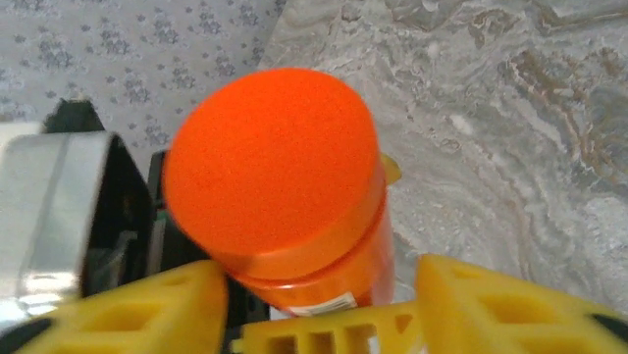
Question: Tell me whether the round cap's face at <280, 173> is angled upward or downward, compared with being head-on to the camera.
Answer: Upward.

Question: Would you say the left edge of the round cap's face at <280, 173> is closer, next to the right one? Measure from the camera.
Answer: No.

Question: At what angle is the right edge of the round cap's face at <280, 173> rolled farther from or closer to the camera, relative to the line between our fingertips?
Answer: 5 degrees closer to the camera.

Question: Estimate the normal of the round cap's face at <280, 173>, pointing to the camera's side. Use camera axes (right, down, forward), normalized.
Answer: [-0.11, -0.48, -0.87]

